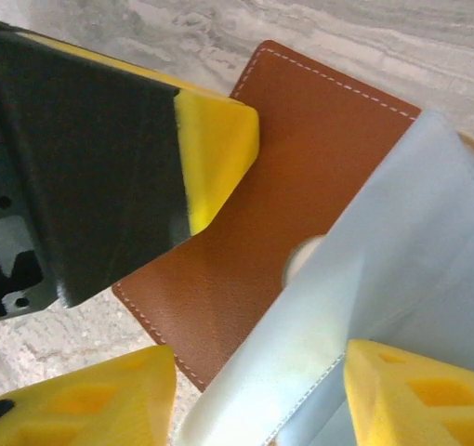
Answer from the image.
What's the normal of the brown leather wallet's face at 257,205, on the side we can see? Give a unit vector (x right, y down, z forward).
(-0.48, -0.06, -0.88)

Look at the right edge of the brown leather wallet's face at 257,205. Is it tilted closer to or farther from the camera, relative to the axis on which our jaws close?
Closer to the camera

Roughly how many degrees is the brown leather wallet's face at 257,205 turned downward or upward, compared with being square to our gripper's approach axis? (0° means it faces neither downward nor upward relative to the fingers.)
29 degrees upward

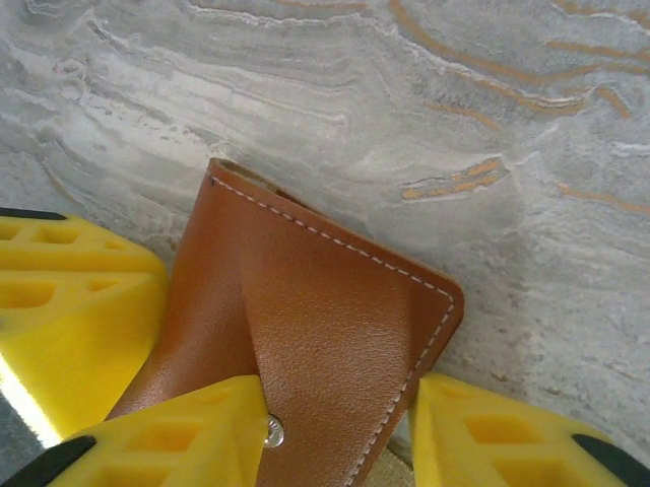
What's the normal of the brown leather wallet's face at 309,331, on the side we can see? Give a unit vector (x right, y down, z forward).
(-0.19, 0.08, -0.98)

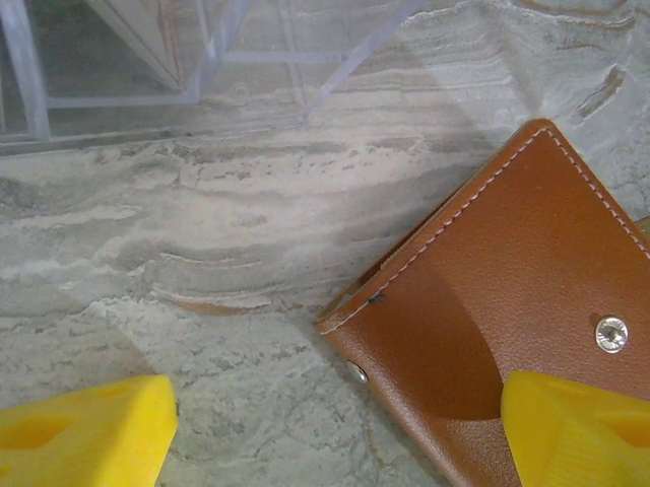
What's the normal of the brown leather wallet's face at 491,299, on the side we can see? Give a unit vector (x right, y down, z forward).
(0.11, -0.03, -0.99)

